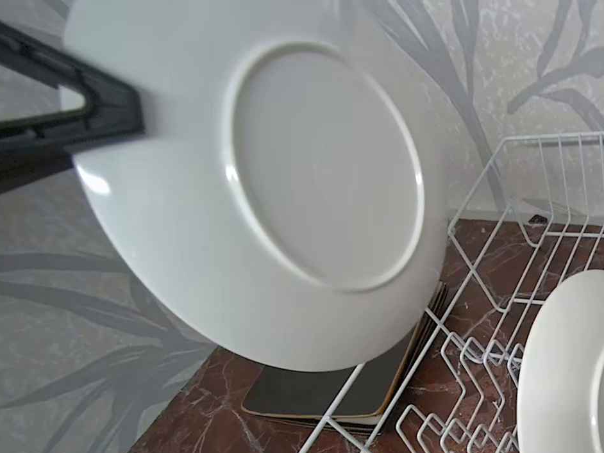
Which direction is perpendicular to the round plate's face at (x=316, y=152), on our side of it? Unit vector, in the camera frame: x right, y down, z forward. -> x=0.35, y=-0.17, z=-0.92
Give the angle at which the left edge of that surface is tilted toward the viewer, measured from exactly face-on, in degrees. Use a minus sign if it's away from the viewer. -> 24
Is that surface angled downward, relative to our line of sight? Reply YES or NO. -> NO
